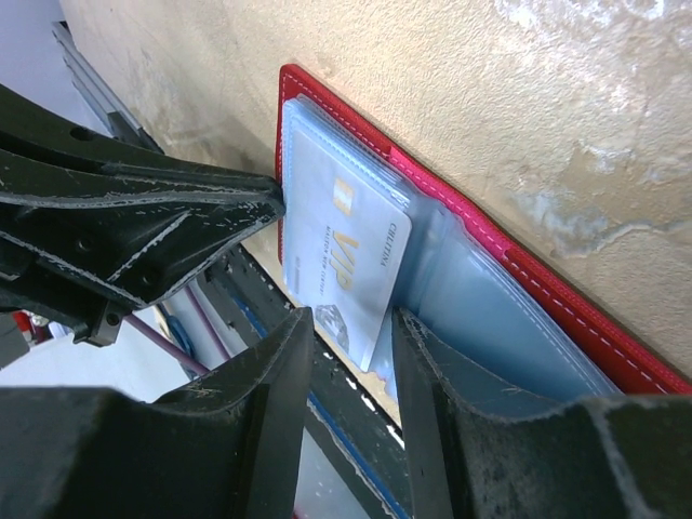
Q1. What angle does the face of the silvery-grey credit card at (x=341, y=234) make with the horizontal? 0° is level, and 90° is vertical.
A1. 1°

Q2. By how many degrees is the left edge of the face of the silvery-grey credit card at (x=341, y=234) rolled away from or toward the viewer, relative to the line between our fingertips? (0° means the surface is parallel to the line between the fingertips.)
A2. Away by 50°

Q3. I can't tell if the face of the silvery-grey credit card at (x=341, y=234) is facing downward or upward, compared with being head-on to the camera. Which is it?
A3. Down

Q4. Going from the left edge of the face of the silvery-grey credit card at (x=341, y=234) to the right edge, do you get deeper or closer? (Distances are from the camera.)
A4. Closer

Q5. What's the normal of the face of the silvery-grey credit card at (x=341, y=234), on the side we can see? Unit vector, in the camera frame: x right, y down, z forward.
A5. [-0.78, 0.39, -0.49]

